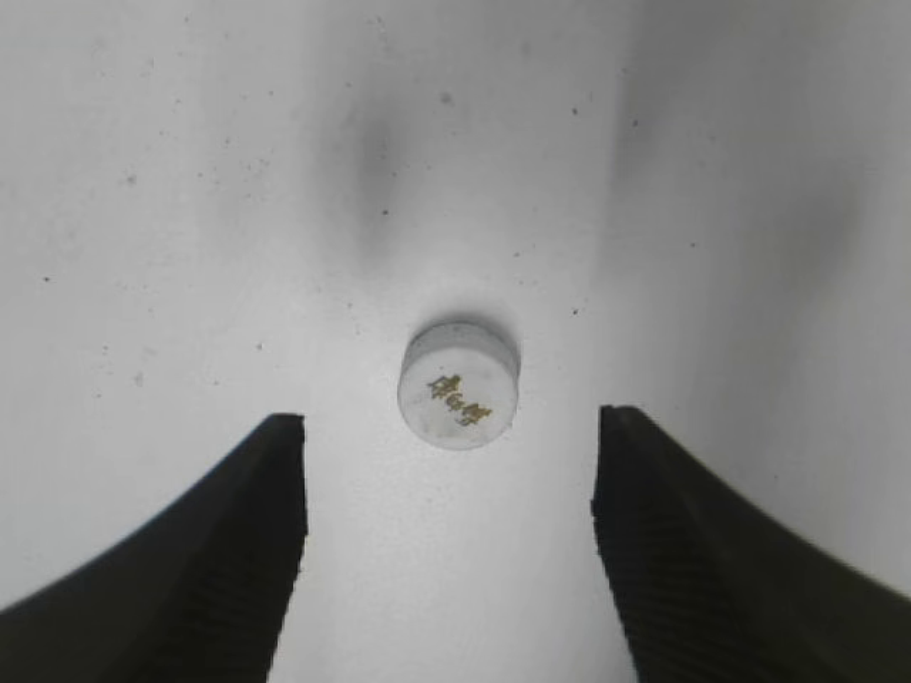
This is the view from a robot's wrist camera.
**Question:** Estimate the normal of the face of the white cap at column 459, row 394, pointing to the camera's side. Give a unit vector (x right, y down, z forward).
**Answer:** (-0.03, 0.41, -0.91)

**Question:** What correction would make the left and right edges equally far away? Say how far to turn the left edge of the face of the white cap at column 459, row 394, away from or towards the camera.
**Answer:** Turn it 2° towards the camera

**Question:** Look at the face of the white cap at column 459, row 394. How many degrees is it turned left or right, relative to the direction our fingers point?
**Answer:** 3° left

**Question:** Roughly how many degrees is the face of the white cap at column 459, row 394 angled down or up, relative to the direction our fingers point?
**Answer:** 2° up

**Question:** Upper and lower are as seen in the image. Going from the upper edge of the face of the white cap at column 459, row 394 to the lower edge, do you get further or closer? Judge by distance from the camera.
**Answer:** Further

